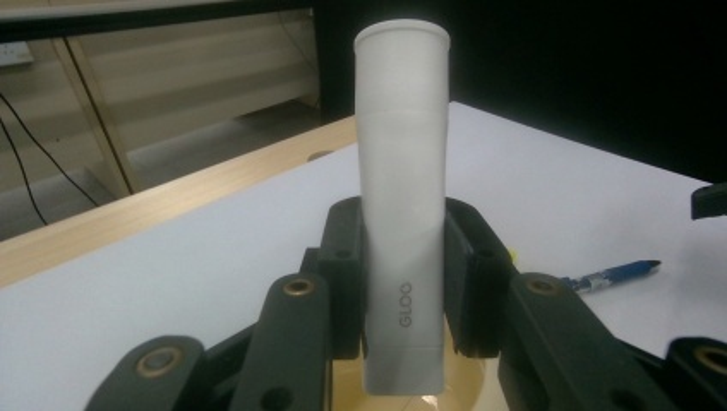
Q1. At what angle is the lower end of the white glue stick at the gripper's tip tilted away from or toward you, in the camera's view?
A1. 4 degrees away.

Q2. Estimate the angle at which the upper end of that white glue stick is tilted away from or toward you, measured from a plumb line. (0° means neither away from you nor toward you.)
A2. 33 degrees away.

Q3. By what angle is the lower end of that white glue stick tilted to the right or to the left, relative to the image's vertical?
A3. 1 degree right.

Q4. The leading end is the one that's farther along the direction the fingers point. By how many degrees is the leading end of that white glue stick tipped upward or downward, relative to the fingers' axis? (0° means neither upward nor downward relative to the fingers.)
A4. 75 degrees up.

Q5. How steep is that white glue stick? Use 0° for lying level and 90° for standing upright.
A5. 56 degrees.

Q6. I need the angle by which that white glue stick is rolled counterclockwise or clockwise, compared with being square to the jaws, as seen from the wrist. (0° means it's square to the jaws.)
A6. 1 degree CCW.

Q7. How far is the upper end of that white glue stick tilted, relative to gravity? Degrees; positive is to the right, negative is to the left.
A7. -8

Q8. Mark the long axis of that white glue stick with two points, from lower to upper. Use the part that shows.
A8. [405, 395] and [400, 20]

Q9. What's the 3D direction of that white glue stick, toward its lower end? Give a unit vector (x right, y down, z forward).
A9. (0.02, 1.00, 0.05)

